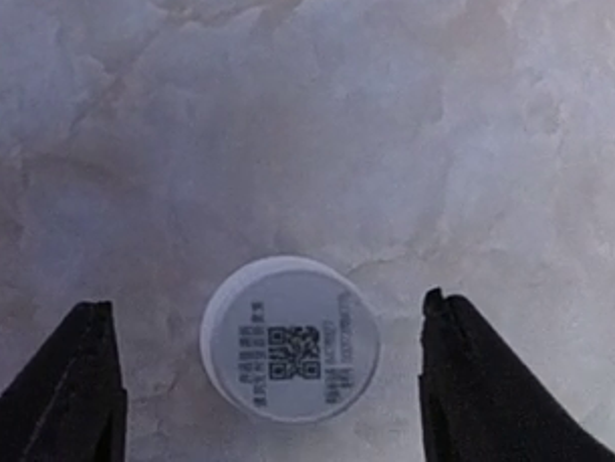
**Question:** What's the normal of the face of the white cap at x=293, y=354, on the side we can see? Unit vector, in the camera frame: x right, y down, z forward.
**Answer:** x=0.05, y=-0.01, z=-1.00

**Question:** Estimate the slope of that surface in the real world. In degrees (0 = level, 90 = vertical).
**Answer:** 7°.

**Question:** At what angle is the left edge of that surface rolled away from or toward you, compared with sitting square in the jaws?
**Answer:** 0°.

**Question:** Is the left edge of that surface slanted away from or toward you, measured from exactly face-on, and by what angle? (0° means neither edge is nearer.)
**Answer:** Toward by 2°.

